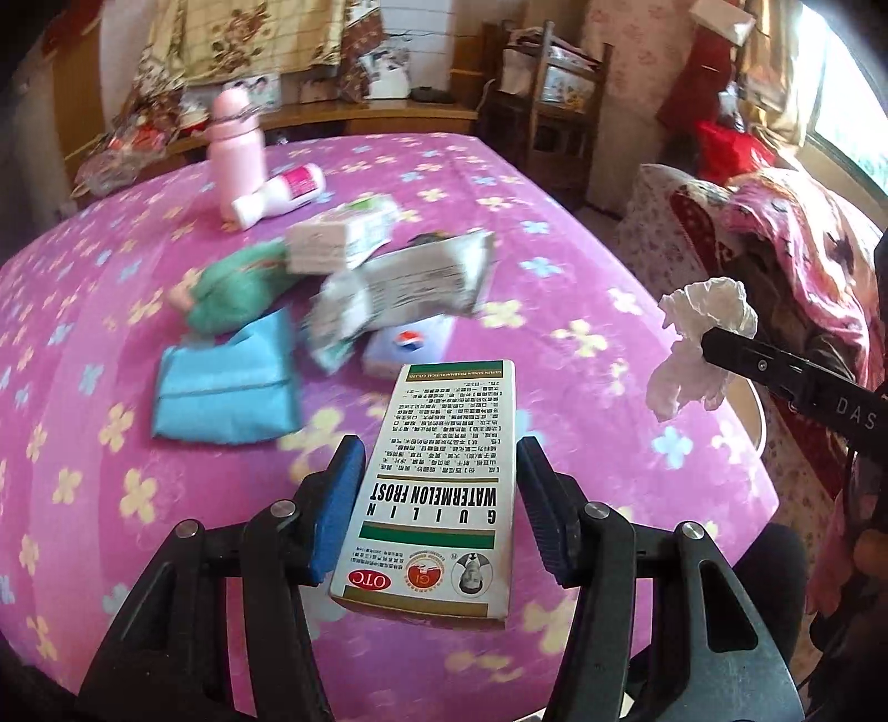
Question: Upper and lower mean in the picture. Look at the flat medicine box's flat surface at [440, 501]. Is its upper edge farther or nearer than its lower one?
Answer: Farther.

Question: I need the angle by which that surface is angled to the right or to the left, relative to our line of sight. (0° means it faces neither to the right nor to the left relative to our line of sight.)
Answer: 11° left.

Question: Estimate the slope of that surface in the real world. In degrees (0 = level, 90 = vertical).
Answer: 22°.

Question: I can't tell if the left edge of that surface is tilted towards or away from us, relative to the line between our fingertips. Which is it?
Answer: Away.

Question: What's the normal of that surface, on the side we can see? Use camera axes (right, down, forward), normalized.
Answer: x=-0.15, y=-0.81, z=-0.57

